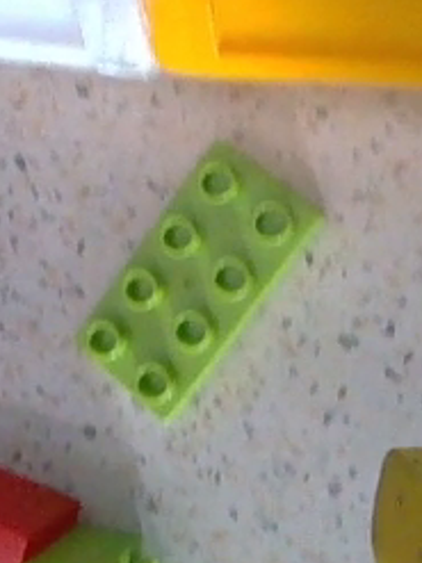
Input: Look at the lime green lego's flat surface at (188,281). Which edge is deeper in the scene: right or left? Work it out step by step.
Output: Normal (right, down, forward): x=-0.27, y=0.04, z=-0.96
Result: the left edge
